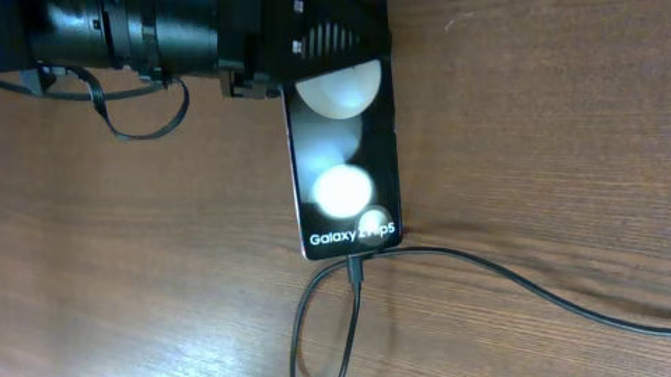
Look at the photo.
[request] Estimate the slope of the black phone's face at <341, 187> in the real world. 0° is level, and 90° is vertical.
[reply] 37 degrees.
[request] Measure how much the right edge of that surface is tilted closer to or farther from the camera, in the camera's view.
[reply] 7 degrees farther.
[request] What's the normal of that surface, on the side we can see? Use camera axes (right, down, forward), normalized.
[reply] (0.10, 0.03, -0.99)
